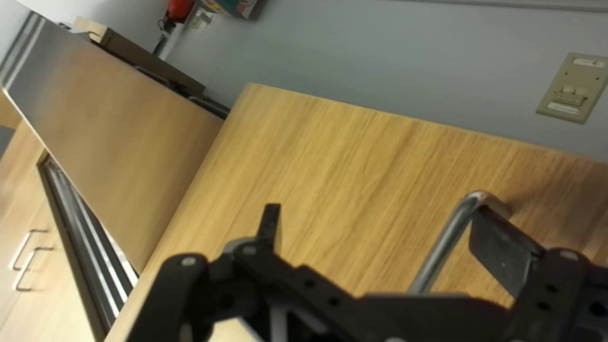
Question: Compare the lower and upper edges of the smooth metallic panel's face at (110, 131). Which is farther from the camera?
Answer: the lower edge

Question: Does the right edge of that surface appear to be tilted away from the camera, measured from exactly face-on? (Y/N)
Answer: Y

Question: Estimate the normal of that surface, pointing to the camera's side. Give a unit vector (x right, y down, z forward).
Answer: x=0.62, y=0.32, z=-0.72

